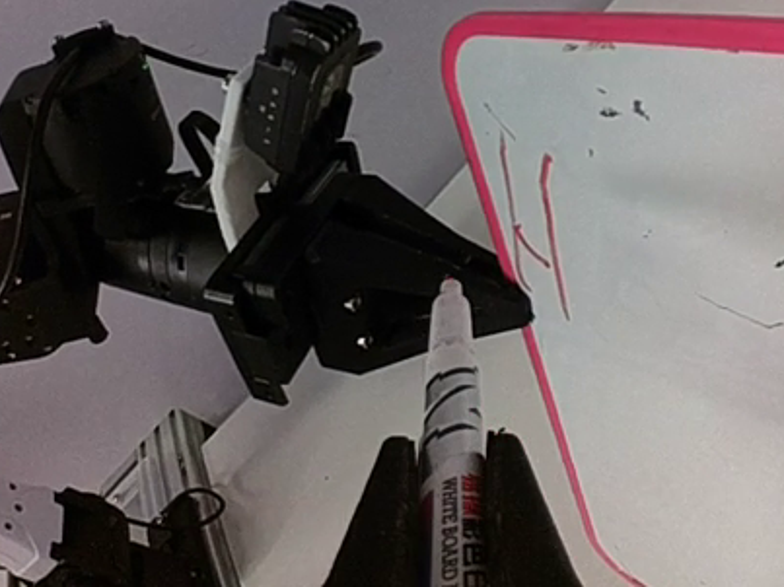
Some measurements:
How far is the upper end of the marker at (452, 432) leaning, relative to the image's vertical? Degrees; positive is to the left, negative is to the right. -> 1
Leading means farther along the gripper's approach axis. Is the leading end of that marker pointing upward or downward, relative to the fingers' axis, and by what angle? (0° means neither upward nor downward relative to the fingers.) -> Downward by 15 degrees
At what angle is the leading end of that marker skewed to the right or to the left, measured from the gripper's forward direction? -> 0 degrees
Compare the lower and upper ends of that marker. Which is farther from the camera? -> The upper end
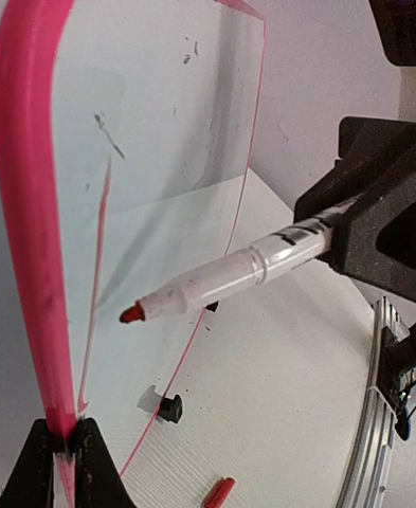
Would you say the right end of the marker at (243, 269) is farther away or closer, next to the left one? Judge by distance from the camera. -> Farther away
